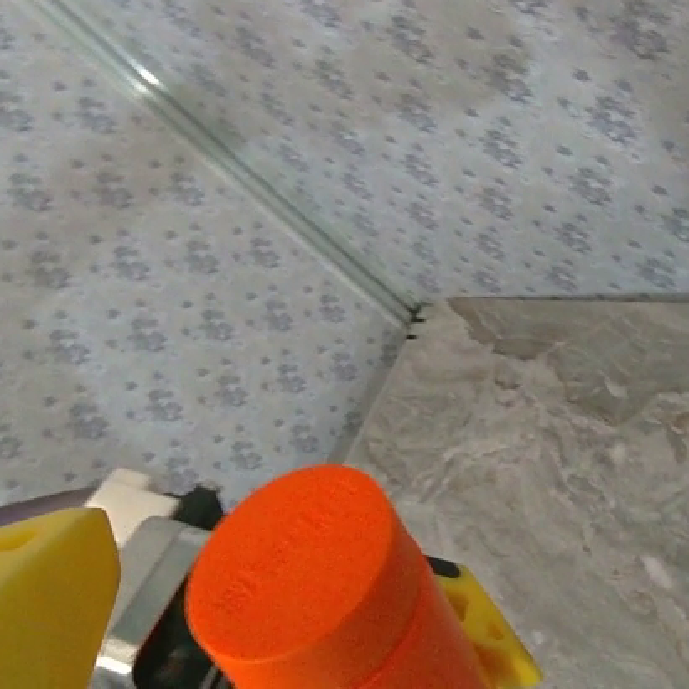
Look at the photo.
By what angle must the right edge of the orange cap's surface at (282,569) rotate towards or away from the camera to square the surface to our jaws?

Turn it away from the camera by 13 degrees

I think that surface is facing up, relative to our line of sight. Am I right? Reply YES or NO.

YES

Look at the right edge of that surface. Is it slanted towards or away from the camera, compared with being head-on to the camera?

Towards the camera

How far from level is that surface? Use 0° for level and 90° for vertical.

27 degrees

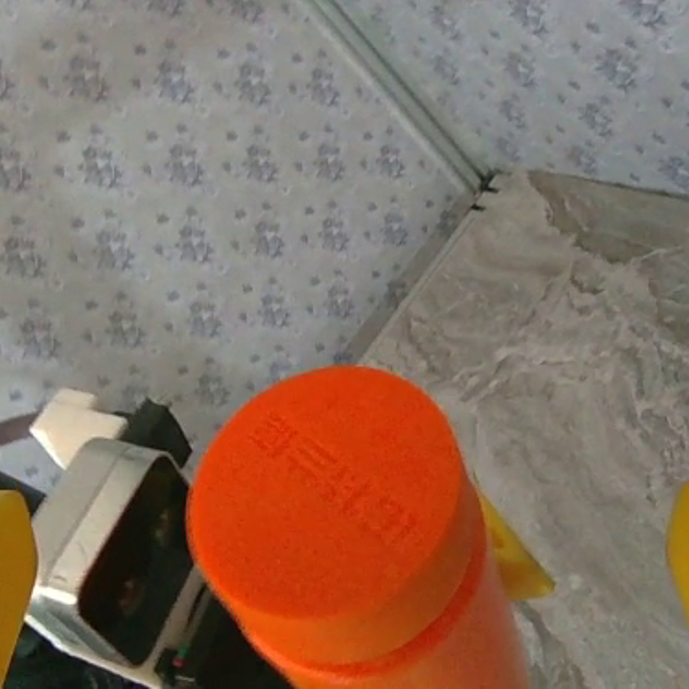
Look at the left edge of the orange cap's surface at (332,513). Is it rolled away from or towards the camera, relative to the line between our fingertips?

Away from the camera

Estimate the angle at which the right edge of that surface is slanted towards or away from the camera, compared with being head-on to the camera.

Towards the camera by 14 degrees

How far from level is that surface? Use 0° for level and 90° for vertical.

27 degrees

